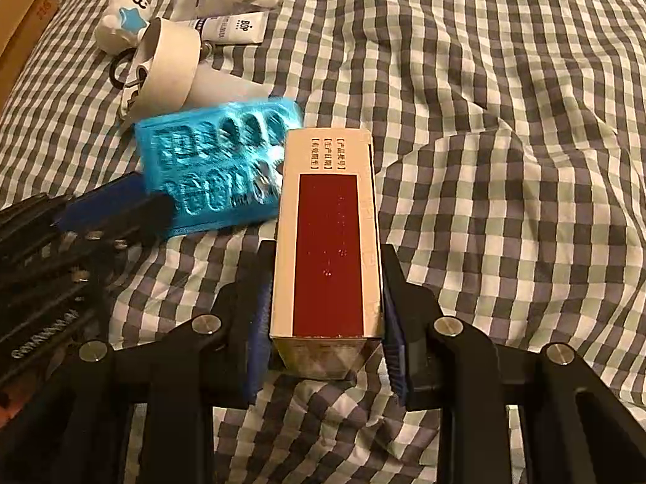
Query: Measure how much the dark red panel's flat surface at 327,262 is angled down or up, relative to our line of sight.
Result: Up by 24 degrees
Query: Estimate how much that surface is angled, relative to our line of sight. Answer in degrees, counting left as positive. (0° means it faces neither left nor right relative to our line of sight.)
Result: 2
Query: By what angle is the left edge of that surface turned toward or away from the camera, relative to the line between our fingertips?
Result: Away from the camera by 2 degrees
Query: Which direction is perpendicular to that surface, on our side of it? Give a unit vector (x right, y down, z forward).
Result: [-0.04, -0.46, -0.89]
